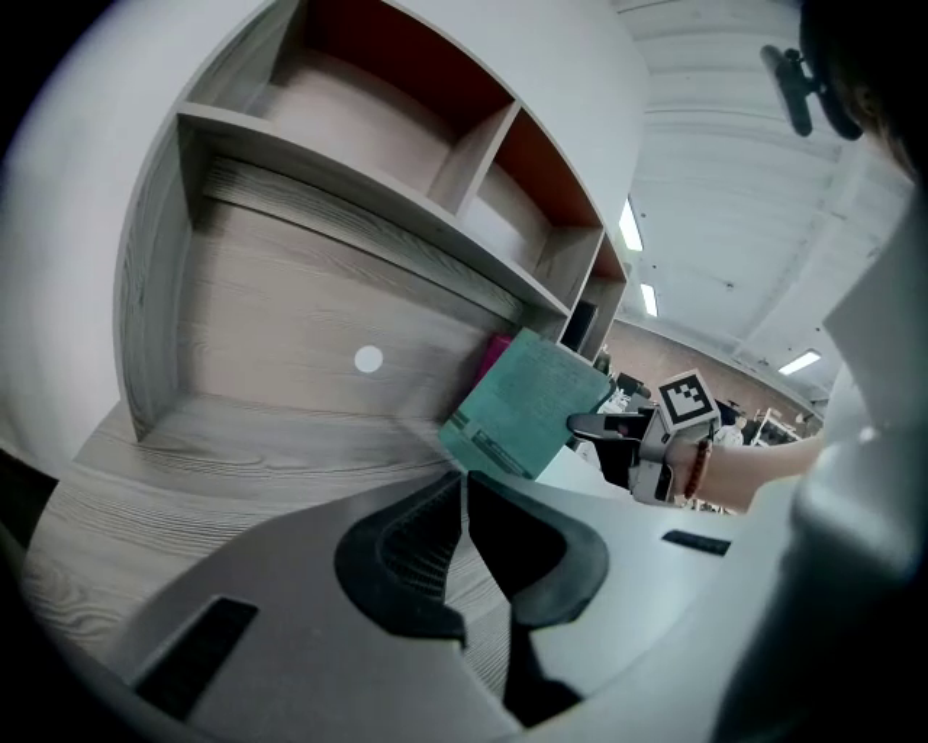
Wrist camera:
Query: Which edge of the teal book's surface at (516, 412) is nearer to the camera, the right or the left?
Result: right
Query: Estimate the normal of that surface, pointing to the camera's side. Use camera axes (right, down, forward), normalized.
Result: (-0.43, -0.31, -0.85)
